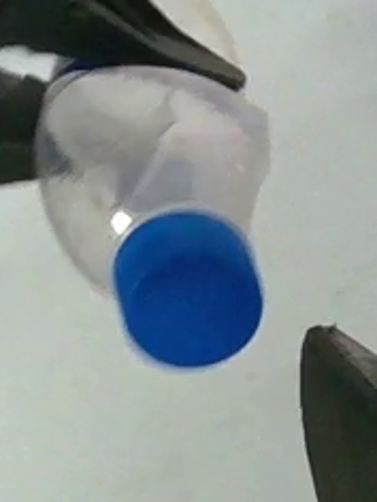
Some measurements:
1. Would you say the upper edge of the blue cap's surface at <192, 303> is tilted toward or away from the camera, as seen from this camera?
toward
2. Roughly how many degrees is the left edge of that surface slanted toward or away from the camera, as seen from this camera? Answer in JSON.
{"direction": "toward", "degrees": 6}
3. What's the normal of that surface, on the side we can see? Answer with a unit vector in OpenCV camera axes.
x=0.09, y=0.29, z=-0.95
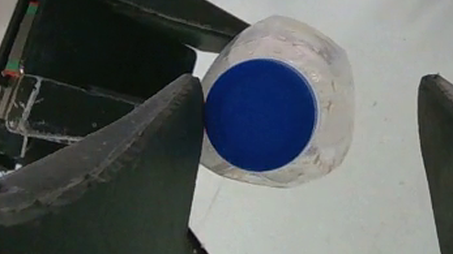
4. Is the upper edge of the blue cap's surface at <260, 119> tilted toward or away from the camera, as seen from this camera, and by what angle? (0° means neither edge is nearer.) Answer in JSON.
{"direction": "toward", "degrees": 1}
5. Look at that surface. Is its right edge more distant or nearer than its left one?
nearer
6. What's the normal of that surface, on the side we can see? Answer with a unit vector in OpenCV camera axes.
x=-0.30, y=0.02, z=-0.95
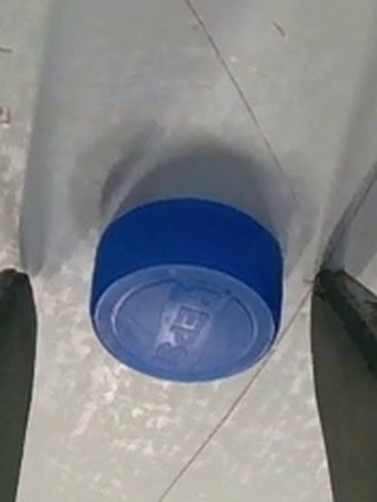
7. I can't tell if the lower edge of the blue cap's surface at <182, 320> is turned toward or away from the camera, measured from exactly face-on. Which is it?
away
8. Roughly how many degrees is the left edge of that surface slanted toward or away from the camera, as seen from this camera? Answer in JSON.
{"direction": "away", "degrees": 5}
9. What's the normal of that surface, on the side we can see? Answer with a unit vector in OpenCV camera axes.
x=-0.05, y=0.69, z=-0.73
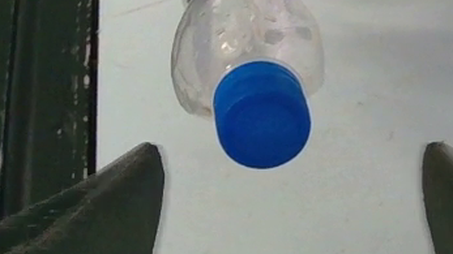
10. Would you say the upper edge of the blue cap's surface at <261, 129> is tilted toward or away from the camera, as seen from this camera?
toward
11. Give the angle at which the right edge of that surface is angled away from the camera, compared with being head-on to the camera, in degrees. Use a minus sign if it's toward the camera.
8
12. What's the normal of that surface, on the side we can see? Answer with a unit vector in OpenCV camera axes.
x=0.06, y=0.41, z=-0.91
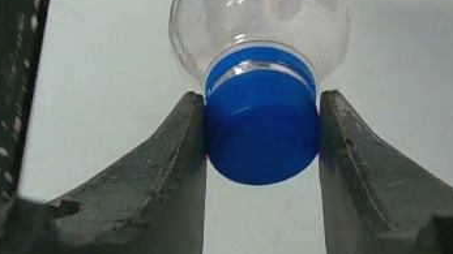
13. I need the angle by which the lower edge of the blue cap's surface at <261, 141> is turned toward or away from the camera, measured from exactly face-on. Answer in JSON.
{"direction": "away", "degrees": 39}
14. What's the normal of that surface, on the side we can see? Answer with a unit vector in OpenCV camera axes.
x=-0.04, y=0.61, z=-0.79
